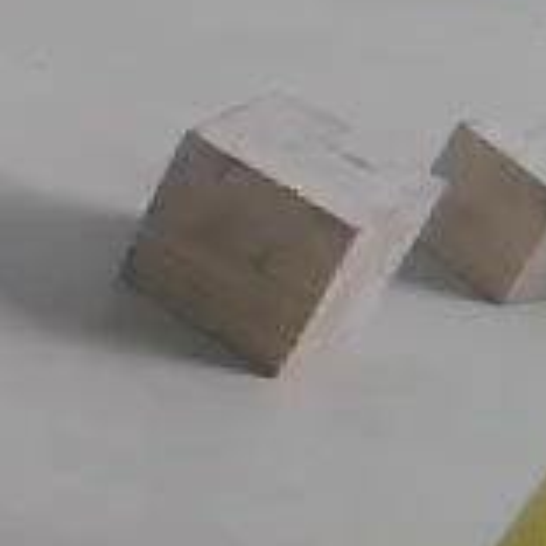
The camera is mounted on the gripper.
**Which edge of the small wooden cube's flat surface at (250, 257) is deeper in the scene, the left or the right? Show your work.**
Normal (right, down, forward): [-0.45, 0.30, -0.84]
Result: Left

